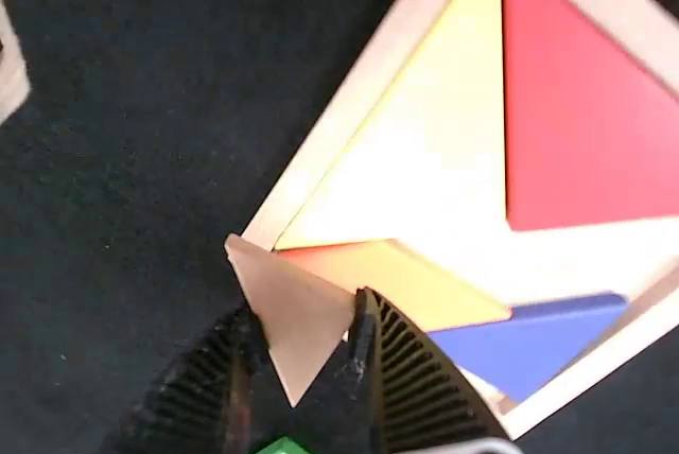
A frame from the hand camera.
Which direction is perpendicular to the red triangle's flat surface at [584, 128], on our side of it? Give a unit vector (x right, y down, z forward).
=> (-0.07, 0.45, -0.89)
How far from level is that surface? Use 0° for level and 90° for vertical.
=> 2°
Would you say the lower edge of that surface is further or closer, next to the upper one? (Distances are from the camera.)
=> Further
